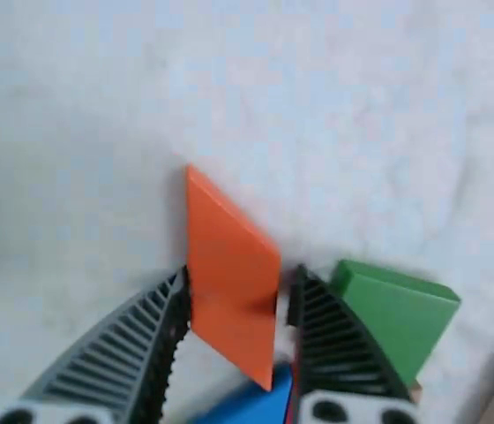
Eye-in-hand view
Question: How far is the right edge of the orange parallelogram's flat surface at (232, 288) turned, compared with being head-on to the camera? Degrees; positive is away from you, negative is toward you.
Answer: -4

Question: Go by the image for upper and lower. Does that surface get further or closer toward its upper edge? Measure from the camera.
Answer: closer

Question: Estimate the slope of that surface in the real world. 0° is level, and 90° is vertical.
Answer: 6 degrees

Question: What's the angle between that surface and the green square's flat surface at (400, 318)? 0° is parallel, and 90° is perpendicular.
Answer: 5 degrees

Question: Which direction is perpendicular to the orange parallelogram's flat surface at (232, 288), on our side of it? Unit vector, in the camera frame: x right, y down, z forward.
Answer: (-0.02, 0.38, -0.92)

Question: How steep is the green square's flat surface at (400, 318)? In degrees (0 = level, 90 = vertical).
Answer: 1 degree

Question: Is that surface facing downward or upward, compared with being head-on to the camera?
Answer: down

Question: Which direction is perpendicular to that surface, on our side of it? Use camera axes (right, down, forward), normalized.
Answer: (0.07, 0.39, -0.92)

